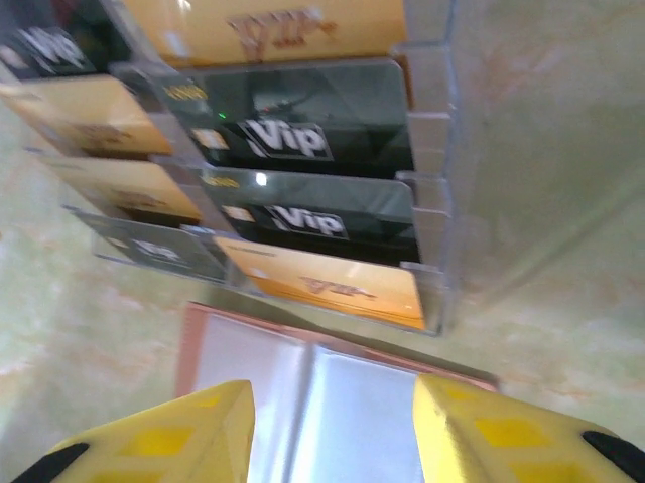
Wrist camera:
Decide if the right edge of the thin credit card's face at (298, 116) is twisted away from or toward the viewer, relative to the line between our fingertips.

Toward.

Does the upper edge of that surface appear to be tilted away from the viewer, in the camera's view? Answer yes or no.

No.

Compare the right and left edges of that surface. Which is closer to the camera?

Right.

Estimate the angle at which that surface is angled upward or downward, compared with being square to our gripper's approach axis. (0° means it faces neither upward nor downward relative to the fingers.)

35 degrees down.

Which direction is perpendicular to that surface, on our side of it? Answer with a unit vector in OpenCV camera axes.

(-0.35, 0.81, -0.47)

